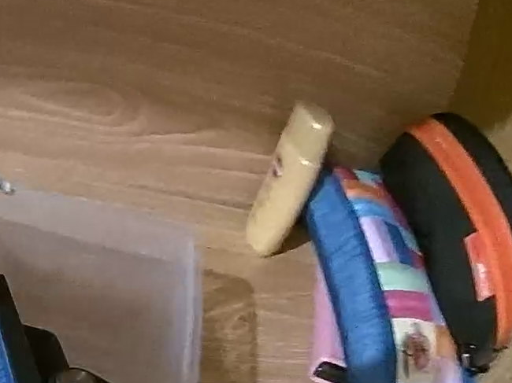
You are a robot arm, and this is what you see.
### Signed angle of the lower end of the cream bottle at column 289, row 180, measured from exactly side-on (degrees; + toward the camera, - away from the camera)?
-28

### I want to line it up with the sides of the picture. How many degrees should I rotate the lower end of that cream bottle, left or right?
Turn it right by 23 degrees.

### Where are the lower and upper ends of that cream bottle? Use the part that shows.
column 256, row 252 and column 316, row 106

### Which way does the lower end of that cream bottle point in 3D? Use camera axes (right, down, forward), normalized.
x=-0.35, y=0.79, z=0.50

